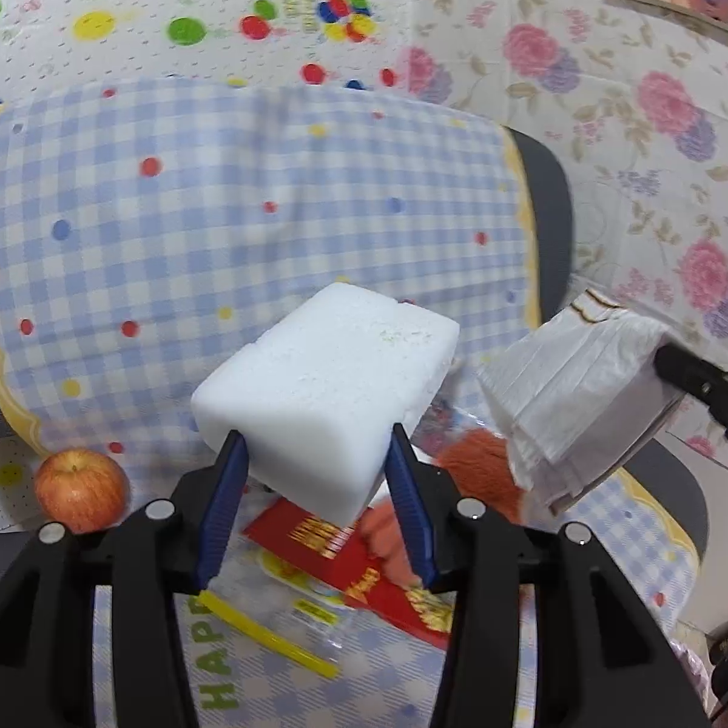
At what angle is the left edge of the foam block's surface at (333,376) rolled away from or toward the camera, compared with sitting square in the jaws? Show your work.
Normal (right, down, forward): (0.13, -0.75, -0.65)
Line between the fingertips: (0.99, 0.00, 0.14)
Result: Toward by 2 degrees.

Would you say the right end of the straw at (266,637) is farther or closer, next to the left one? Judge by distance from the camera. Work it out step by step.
Ends: right (337,674); left (198,593)
Axis, left to right (right, down, forward): (0.91, 0.32, -0.27)
Result: Closer.

